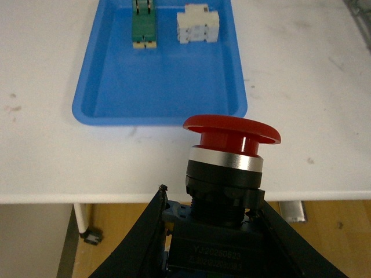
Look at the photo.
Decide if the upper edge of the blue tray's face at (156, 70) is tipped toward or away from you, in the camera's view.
away
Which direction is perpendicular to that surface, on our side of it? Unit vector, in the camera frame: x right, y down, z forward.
[0.01, -0.44, -0.90]
